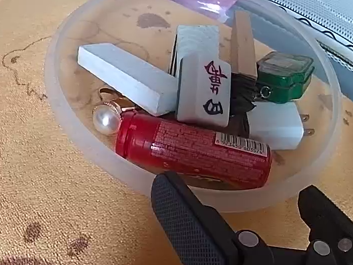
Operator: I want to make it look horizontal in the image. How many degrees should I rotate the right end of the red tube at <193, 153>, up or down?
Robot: Turn it 15 deg up.
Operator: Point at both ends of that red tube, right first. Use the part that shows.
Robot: <269, 172> and <116, 131>
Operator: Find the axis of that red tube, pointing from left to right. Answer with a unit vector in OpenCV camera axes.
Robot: x=0.97, y=0.26, z=-0.02
